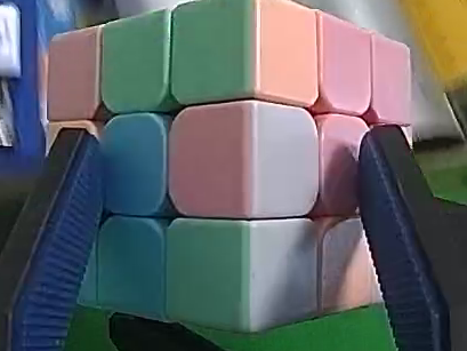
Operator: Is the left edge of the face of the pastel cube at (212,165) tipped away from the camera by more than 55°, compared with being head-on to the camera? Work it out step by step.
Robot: Normal (right, down, forward): [-0.63, 0.05, -0.77]
Result: nope
